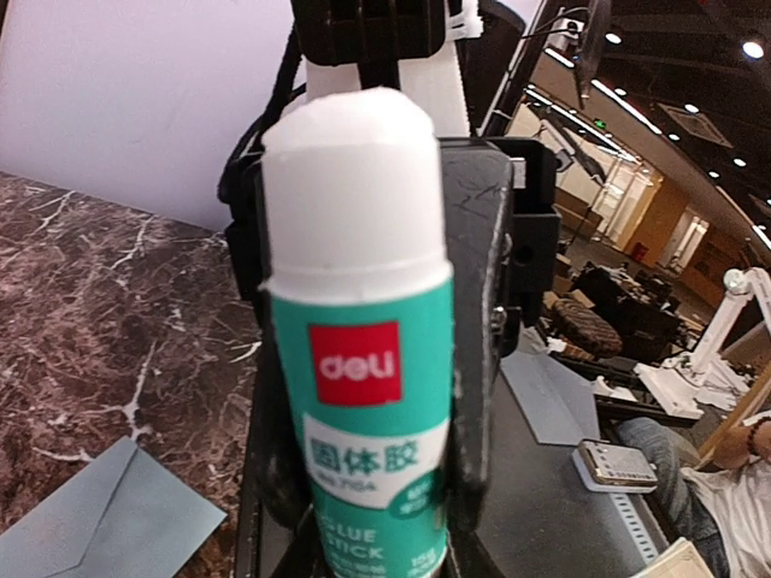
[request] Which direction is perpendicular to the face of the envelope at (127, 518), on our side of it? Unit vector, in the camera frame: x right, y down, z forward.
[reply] [0.34, -0.84, -0.43]
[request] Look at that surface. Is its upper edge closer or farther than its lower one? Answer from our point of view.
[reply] Farther
